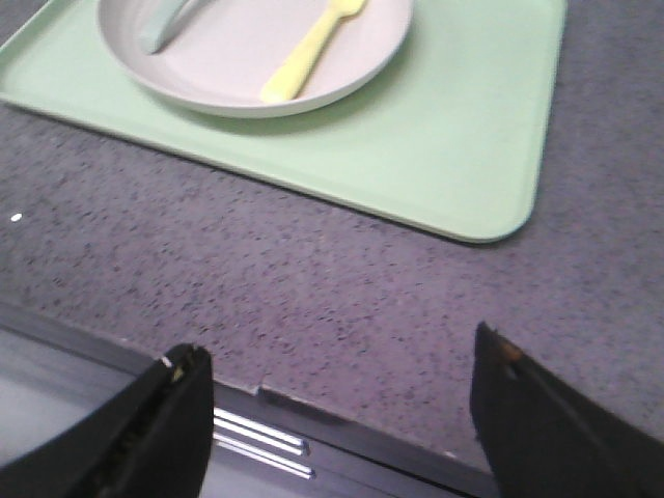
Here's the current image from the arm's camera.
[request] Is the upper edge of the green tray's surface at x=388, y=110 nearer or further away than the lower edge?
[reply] Further away
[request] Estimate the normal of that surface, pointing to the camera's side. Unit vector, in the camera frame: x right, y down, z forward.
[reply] x=0.00, y=-0.49, z=-0.87
